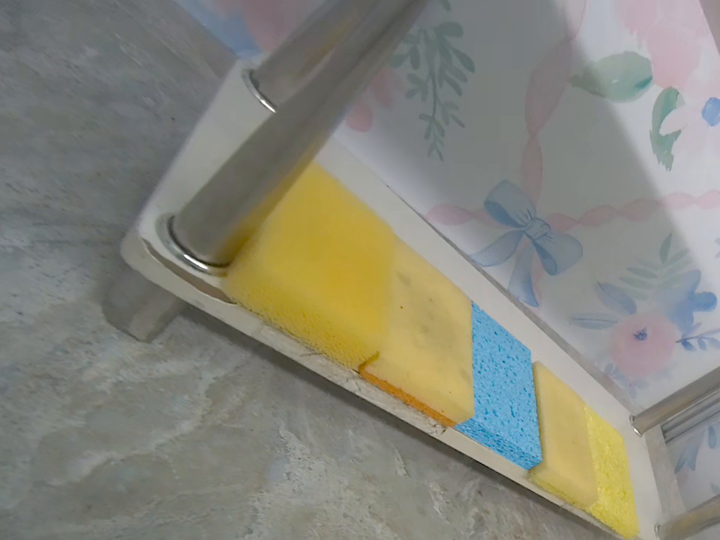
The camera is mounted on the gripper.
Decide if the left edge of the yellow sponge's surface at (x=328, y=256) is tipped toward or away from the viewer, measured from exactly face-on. toward
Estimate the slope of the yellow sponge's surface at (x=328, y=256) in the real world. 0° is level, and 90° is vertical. 2 degrees
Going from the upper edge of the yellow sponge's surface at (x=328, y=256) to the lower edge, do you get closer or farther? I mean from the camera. closer
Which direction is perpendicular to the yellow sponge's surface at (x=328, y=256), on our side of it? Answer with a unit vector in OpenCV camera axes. (0.64, -0.55, -0.53)
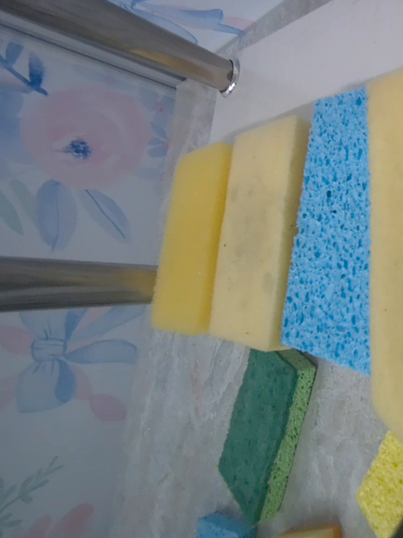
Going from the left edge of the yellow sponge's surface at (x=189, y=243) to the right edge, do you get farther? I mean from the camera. no
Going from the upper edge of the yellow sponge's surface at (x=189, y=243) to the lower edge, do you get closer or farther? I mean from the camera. closer
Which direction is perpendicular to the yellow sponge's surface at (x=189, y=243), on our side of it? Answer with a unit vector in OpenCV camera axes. (-0.91, -0.09, -0.40)
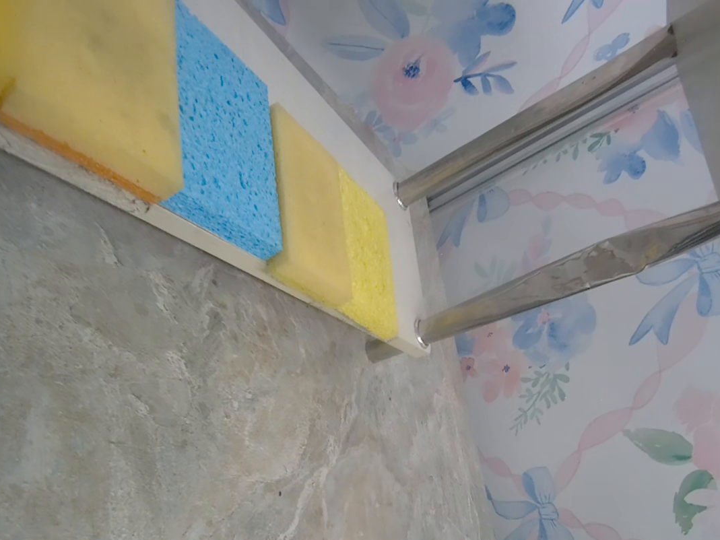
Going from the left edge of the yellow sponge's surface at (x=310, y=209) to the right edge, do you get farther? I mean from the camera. yes
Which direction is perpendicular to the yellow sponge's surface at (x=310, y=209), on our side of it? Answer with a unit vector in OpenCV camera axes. (0.81, -0.37, -0.46)
